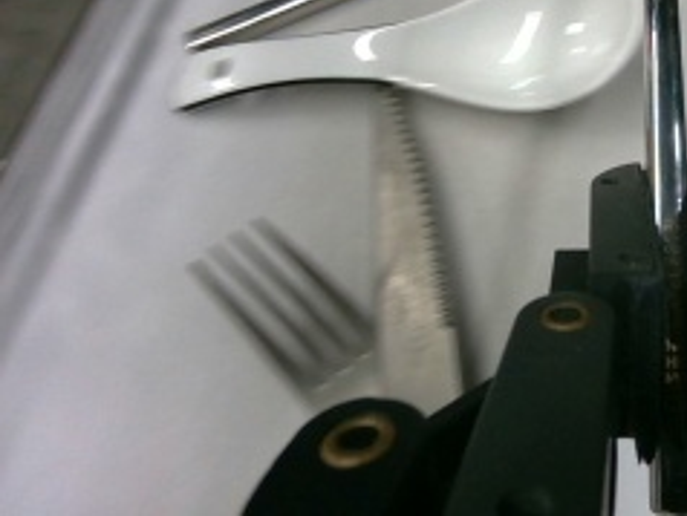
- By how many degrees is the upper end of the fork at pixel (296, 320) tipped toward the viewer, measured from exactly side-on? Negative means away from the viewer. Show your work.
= Ends: upper (223, 240); lower (367, 396)
Axis, lower to upper (right, down, forward): x=-0.60, y=-0.65, z=0.47
Result: -27
